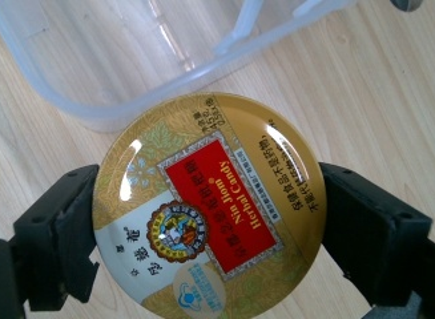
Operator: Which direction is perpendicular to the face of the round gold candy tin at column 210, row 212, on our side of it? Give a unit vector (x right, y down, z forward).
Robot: [0.15, 0.04, -0.99]
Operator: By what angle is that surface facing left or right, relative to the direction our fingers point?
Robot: 2° right.
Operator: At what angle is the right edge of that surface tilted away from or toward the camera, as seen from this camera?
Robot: 8° away from the camera.
